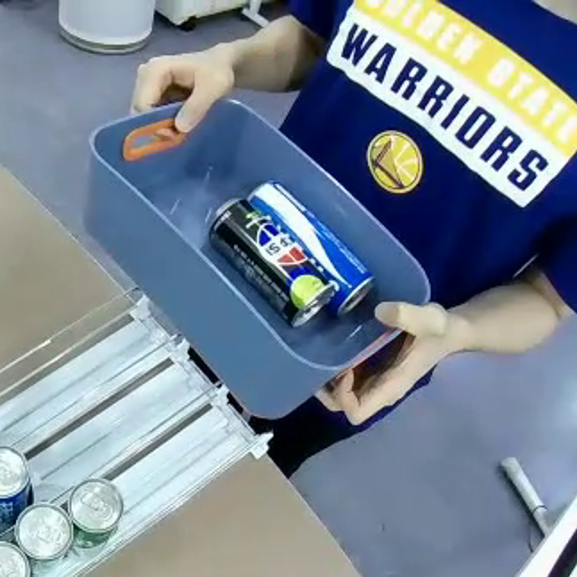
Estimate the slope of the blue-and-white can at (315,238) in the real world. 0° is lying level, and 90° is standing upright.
0°
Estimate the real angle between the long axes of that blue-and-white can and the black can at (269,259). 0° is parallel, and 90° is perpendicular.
2°
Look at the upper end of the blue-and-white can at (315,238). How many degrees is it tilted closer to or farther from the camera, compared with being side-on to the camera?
15° farther
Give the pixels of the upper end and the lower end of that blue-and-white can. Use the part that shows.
(260,184) and (368,294)
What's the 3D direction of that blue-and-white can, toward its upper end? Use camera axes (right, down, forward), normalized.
(-0.67, -0.71, 0.23)
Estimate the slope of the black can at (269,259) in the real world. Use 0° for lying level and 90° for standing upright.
1°
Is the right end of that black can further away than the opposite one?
no
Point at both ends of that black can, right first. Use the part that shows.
(320,310) and (217,210)
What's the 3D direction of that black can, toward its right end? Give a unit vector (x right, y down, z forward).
(0.69, 0.68, -0.23)
